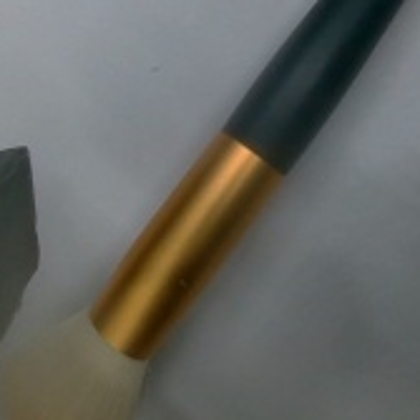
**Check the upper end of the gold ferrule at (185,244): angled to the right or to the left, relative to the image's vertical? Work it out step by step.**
Ends: upper (254,153); lower (111,342)
Result: to the right

